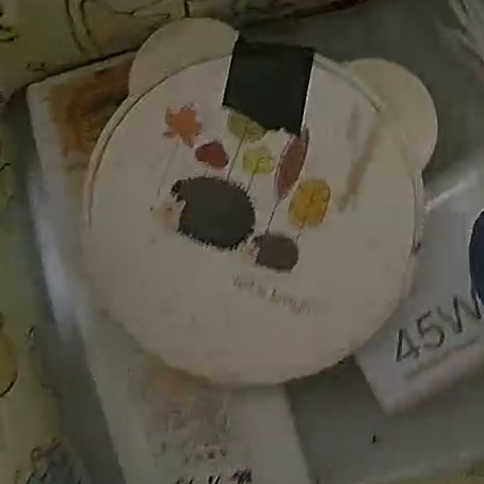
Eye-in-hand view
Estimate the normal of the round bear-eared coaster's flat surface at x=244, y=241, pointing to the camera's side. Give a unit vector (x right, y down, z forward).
x=-0.10, y=0.06, z=-0.99

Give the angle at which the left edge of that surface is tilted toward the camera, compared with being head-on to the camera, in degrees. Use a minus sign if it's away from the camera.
-6

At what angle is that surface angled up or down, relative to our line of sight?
3 degrees down

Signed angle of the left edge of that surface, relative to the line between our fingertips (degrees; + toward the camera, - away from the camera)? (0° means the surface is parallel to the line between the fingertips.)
-9

